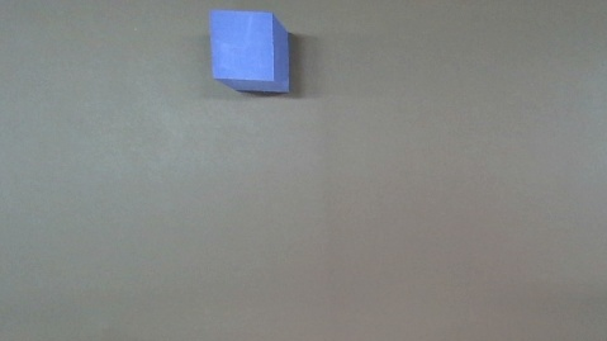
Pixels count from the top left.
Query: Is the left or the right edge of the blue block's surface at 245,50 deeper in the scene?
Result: left
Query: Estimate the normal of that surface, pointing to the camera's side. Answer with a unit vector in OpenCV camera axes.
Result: (-0.18, 0.02, -0.98)
